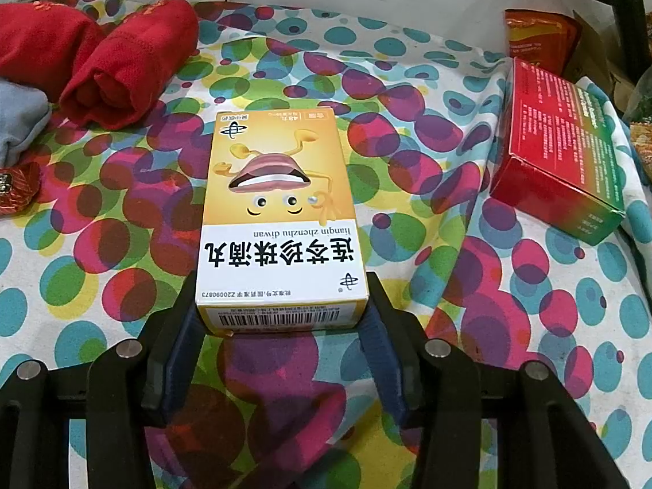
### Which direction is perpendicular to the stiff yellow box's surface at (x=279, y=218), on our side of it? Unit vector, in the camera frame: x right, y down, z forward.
(0.08, -0.49, -0.87)

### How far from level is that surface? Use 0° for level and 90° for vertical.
1°

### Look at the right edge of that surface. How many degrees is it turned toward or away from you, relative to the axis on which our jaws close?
toward me by 2°

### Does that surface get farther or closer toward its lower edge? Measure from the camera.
closer

